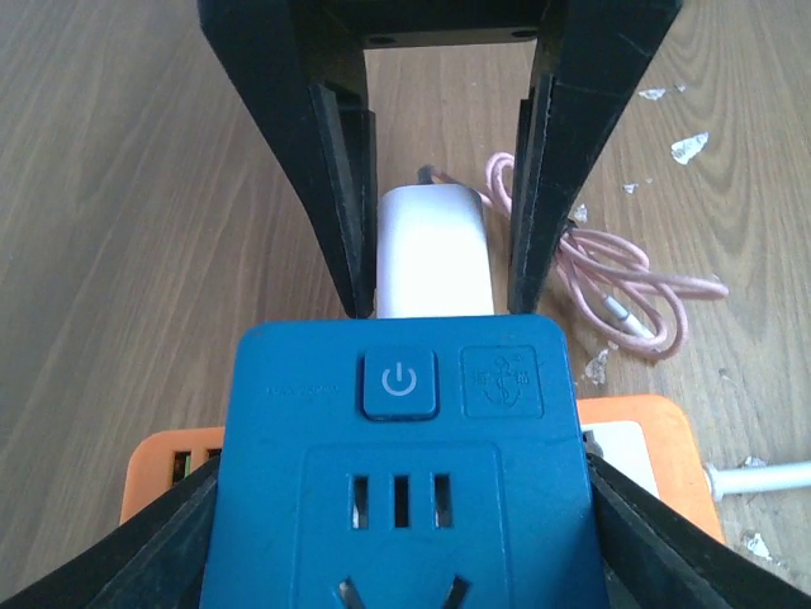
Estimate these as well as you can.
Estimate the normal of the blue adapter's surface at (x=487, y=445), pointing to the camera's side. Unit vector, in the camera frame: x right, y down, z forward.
[-0.06, -0.44, -0.89]
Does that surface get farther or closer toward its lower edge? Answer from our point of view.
closer
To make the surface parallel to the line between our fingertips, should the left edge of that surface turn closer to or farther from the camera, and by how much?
turn it 3 degrees closer to the camera
